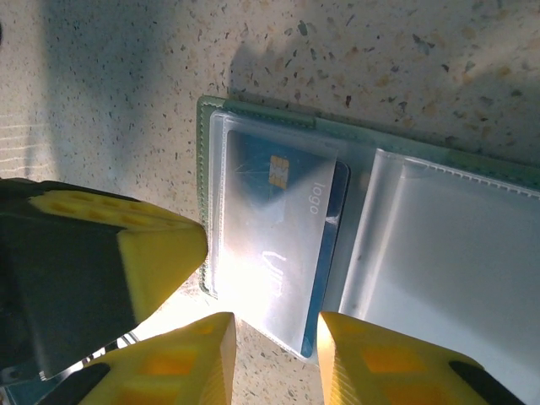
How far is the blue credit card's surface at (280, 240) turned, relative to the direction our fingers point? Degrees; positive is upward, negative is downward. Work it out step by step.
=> Normal (right, down, forward): x=-0.64, y=0.26, z=-0.72
Fingers: x=0.01, y=-0.43, z=0.90
Result: 6
